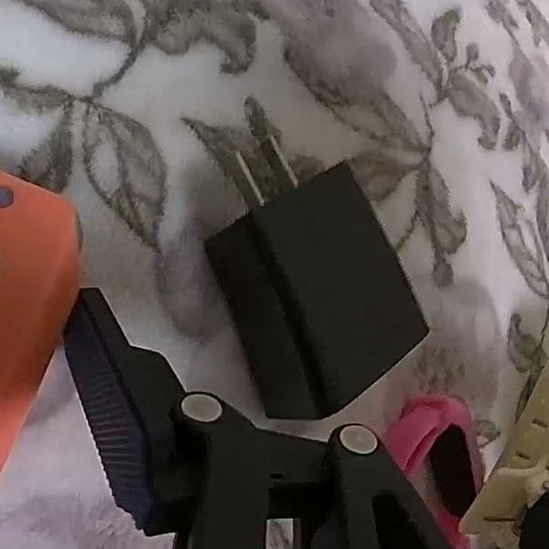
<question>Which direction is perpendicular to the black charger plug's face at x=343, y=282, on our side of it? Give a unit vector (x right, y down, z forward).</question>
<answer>(0.49, -0.24, -0.84)</answer>
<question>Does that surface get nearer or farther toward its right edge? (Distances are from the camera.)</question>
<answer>Farther.</answer>
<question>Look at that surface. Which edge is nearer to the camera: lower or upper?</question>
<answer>Lower.</answer>
